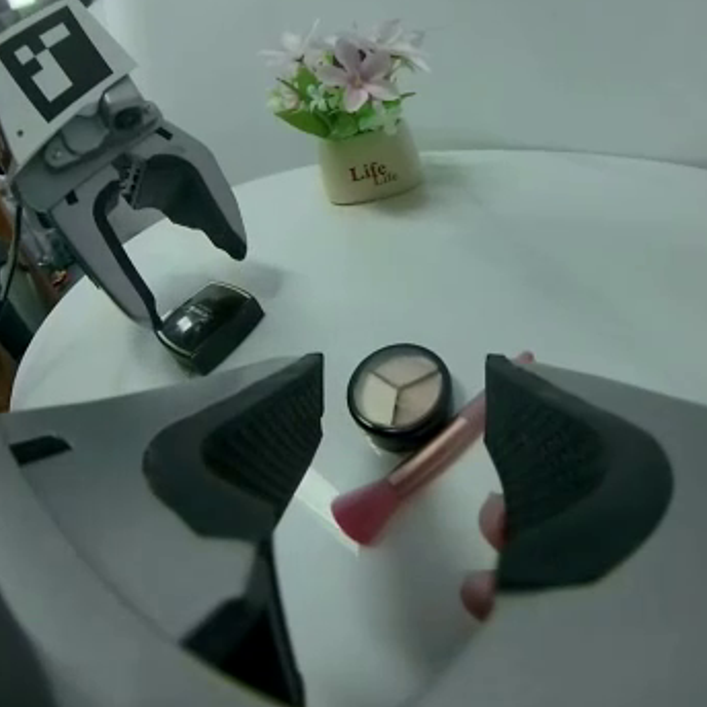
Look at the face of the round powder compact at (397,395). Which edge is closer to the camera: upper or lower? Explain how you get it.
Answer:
Normal (right, down, forward): (-0.28, -0.58, -0.77)
Result: lower
